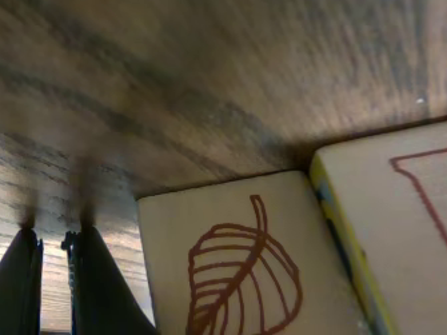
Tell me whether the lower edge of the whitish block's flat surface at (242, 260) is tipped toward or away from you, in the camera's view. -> Toward.
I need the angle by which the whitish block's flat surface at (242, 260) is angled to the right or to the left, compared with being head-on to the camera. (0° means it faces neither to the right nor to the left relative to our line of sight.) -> 1° left.
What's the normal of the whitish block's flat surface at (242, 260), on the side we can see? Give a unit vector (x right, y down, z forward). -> [-0.06, -0.43, -0.90]
